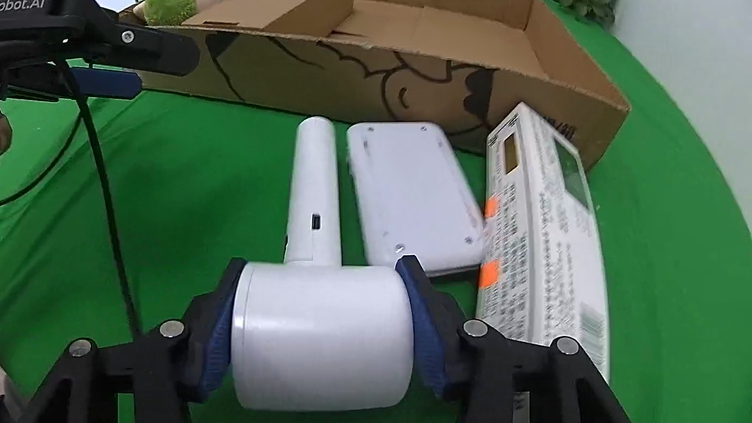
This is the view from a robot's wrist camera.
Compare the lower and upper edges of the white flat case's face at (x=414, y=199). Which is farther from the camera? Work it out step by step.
Normal (right, down, forward): x=0.11, y=-0.60, z=-0.79
Result: the upper edge
